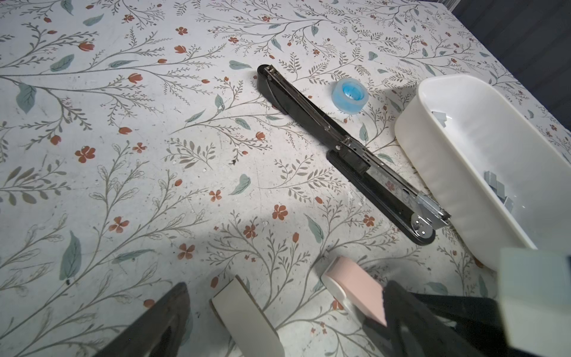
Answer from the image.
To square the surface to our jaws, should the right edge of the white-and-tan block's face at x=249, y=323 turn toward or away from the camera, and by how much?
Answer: Turn it 7 degrees toward the camera.
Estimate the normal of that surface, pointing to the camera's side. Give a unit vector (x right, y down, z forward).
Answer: x=0.13, y=-0.60, z=-0.79
